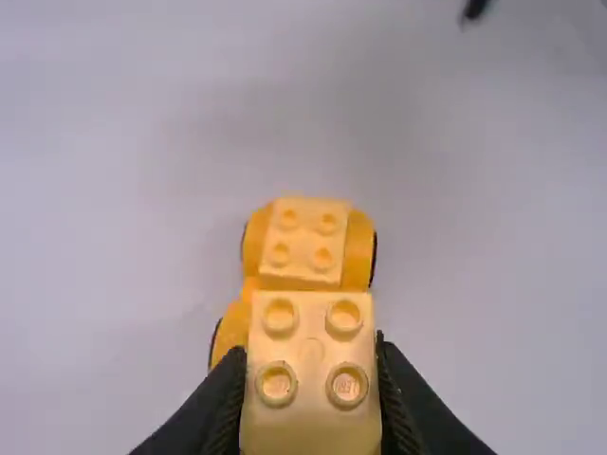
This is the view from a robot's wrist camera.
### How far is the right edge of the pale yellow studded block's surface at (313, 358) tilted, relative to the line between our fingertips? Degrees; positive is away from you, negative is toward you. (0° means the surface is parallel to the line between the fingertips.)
0

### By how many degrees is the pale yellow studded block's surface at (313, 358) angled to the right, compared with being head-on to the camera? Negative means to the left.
0

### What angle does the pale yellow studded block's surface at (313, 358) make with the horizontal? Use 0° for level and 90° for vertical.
1 deg

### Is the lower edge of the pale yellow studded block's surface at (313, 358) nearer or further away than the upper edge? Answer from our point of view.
nearer

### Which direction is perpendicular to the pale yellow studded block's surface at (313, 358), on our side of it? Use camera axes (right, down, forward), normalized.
x=-0.02, y=-0.53, z=-0.85

